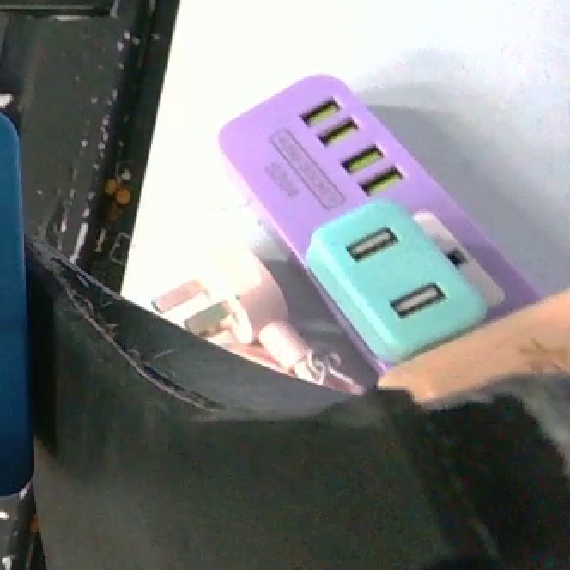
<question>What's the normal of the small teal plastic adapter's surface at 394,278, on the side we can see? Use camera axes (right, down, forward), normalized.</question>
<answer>x=-0.02, y=-0.19, z=-0.98</answer>
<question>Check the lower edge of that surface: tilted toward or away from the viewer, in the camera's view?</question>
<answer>toward the viewer</answer>
